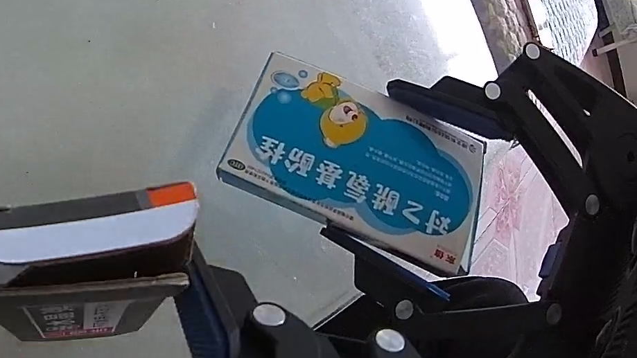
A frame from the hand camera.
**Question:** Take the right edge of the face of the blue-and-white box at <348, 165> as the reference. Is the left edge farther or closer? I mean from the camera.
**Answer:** closer

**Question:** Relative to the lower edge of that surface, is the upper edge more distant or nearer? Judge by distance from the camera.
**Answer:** more distant

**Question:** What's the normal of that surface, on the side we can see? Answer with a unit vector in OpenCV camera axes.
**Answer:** (0.13, -0.34, -0.93)

